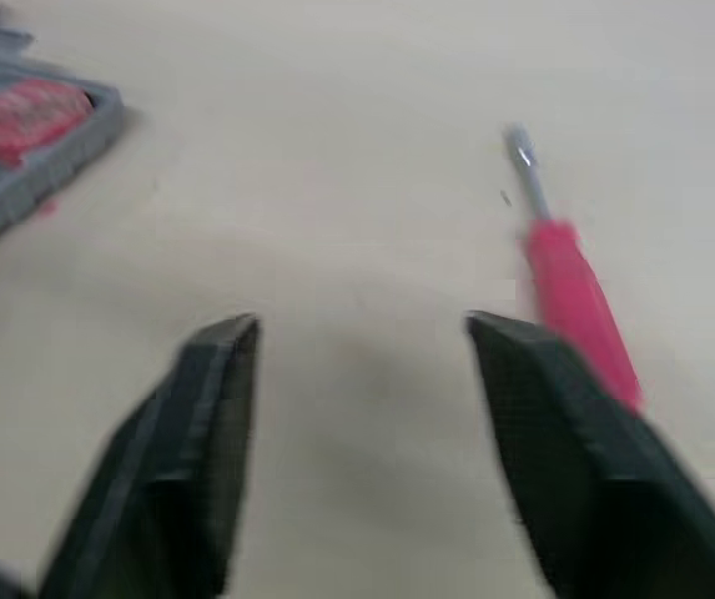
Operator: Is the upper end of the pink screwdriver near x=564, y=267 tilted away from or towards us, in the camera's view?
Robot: away
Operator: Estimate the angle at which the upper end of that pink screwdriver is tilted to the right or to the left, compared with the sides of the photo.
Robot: 24 degrees left
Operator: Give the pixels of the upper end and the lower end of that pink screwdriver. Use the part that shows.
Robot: x=502, y=130 and x=629, y=413
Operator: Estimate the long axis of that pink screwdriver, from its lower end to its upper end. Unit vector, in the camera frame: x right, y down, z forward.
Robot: (0.04, -0.65, 0.76)
